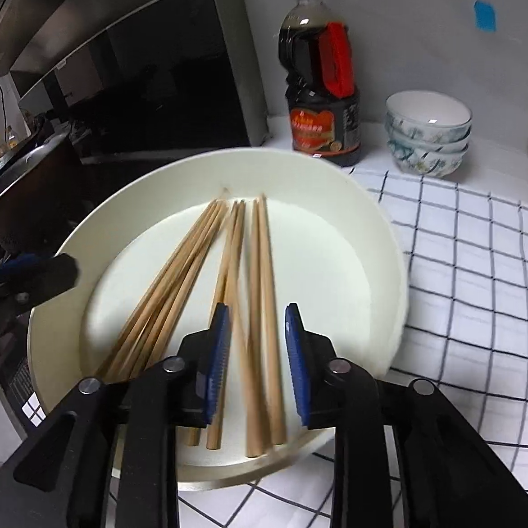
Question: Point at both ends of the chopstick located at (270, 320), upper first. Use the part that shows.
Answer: (261, 194) and (277, 444)

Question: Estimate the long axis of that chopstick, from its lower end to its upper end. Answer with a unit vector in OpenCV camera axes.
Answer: x=-0.05, y=-0.77, z=0.64

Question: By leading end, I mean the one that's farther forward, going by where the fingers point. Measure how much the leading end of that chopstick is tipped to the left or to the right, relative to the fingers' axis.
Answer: 2° left.

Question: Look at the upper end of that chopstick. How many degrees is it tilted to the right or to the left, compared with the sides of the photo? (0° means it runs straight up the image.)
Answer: 4° left.

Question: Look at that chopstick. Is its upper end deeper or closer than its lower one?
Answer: Deeper.

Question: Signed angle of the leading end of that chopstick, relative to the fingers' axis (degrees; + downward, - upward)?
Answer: -32

